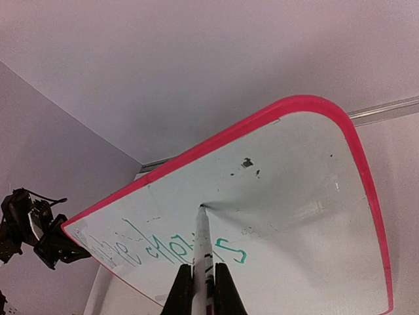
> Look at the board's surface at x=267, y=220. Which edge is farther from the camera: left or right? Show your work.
Normal (right, down, forward): [-0.32, 0.58, -0.75]
Result: Left
